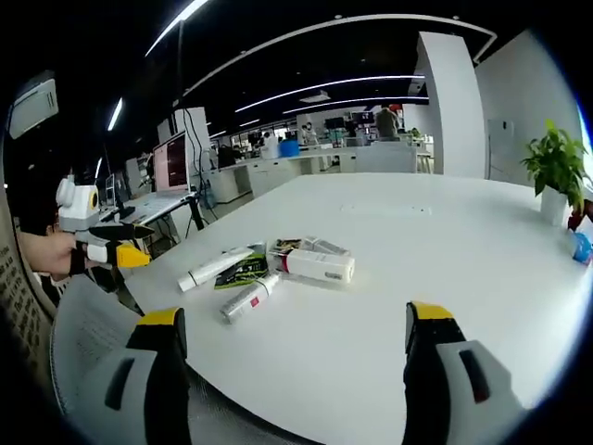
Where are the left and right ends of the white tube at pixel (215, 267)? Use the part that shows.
(179, 287) and (251, 246)
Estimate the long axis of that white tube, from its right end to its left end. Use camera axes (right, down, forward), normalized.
x=-0.64, y=0.37, z=-0.68
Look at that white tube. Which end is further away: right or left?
Right.
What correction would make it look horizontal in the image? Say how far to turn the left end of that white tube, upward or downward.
Turn it up by 29°.
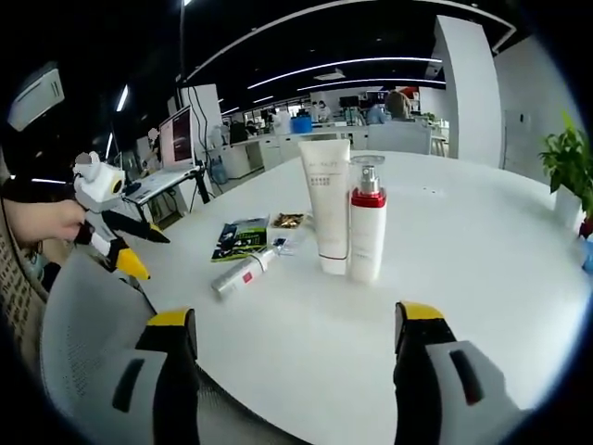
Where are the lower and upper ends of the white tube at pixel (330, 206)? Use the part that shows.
(334, 274) and (322, 139)
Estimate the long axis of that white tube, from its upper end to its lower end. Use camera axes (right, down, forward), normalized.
x=0.15, y=0.89, z=0.43
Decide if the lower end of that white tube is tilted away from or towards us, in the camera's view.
Away.
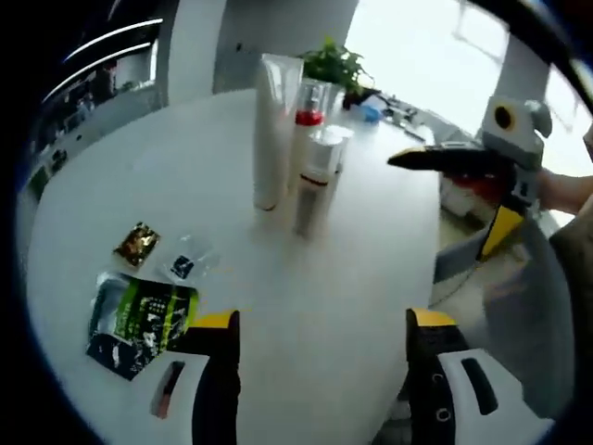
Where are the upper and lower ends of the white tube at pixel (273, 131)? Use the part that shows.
(283, 54) and (270, 210)
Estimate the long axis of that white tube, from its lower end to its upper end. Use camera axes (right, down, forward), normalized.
x=0.10, y=-0.73, z=-0.68
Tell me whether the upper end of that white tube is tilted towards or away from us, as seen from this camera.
Towards.
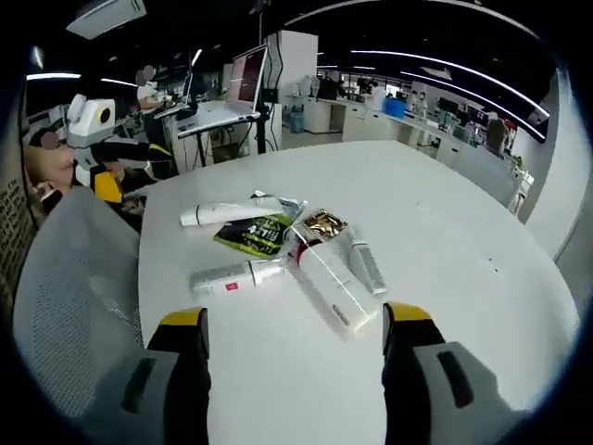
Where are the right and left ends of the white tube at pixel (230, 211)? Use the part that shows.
(281, 204) and (180, 219)
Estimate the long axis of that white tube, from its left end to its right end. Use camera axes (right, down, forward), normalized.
x=0.94, y=-0.14, z=0.32
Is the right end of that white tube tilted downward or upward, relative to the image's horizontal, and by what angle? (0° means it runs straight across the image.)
Up by 8°.
